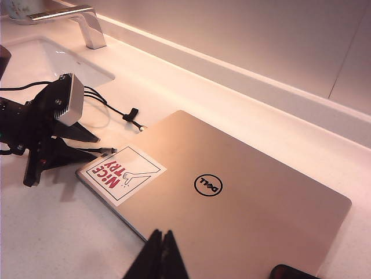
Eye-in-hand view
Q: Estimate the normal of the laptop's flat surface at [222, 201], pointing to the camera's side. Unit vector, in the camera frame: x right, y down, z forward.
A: [0.02, -0.76, -0.65]
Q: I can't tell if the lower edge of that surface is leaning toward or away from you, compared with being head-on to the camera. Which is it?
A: toward
